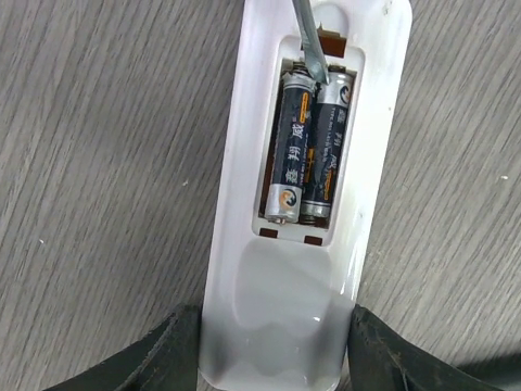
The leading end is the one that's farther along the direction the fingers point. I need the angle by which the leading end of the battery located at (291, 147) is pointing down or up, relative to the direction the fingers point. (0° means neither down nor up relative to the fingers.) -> up by 46°
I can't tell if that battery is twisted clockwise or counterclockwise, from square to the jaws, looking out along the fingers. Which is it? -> clockwise
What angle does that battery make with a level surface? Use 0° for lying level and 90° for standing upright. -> 4°
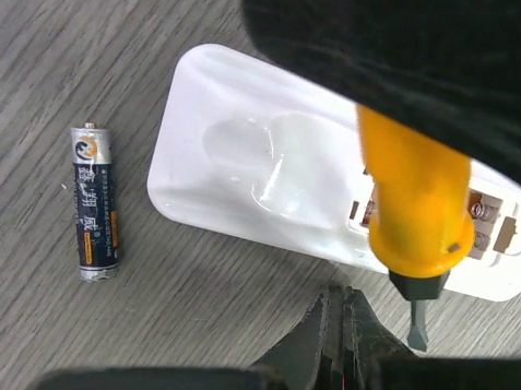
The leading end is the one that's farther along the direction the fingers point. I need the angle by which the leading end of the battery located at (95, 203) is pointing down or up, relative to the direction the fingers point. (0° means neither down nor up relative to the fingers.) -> up by 55°
